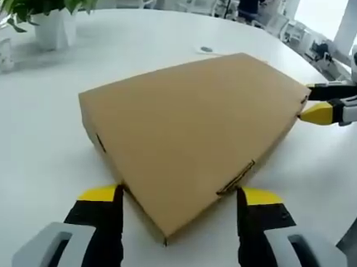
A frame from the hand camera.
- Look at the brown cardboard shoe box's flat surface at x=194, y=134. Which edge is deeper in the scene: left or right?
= the right edge
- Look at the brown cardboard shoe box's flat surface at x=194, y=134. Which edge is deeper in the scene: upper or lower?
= the upper edge
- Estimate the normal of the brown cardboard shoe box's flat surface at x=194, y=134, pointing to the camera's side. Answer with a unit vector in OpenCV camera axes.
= x=0.11, y=-0.66, z=-0.74
